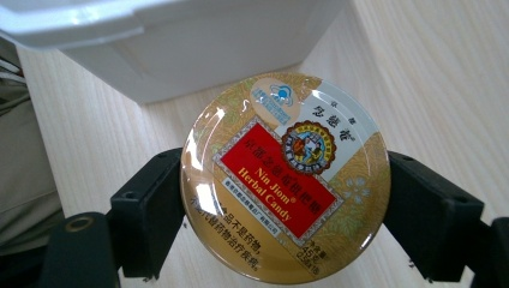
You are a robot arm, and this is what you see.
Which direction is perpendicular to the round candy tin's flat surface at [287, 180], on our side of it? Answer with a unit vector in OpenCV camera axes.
[0.02, -0.08, -1.00]
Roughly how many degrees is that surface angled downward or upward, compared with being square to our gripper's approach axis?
22 degrees upward
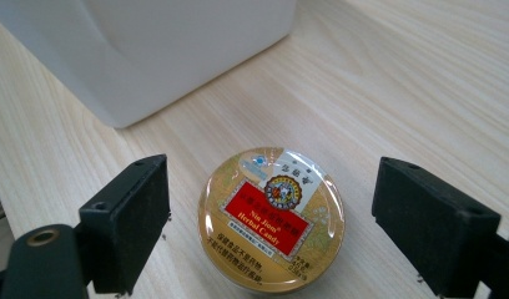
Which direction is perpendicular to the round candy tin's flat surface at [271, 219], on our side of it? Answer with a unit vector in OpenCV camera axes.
[-0.01, -0.45, -0.89]
